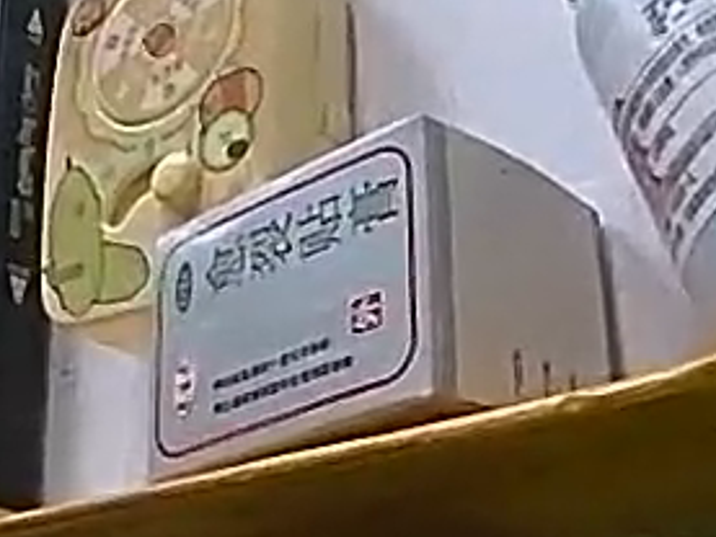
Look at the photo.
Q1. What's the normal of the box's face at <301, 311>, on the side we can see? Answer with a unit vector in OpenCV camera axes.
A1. [-0.66, -0.31, -0.68]

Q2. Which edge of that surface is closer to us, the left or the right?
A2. Right.

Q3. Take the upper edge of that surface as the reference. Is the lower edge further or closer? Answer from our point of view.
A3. Closer.

